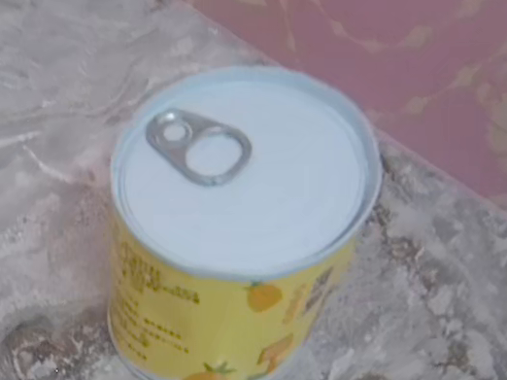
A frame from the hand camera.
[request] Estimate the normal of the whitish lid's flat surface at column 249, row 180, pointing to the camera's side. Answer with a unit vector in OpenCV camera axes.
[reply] (0.17, -0.70, -0.70)
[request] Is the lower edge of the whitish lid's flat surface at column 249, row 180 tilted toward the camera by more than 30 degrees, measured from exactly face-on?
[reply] yes
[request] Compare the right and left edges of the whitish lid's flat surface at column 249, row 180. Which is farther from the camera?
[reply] the right edge
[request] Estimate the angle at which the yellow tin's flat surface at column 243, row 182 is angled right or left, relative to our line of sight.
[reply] 12 degrees right
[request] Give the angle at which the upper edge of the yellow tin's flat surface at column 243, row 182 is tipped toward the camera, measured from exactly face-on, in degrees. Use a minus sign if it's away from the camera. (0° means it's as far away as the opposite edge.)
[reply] -45
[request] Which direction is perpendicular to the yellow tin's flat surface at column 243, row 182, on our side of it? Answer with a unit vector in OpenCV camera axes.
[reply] (0.17, -0.69, -0.70)
